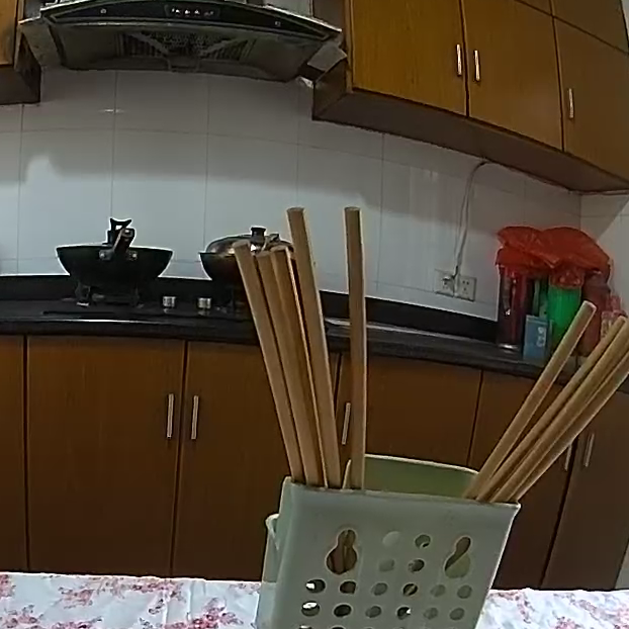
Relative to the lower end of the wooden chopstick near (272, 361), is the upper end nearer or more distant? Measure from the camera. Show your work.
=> Ends: upper (241, 241); lower (298, 483)
Axis, lower to upper (right, down, forward): x=-0.16, y=-0.89, z=-0.44
Result: Nearer
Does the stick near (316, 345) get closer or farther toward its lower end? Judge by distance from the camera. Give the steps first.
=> Ends: lower (331, 485); upper (294, 207)
Axis, upper to lower (right, down, forward): x=0.11, y=0.91, z=0.39
Result: Farther
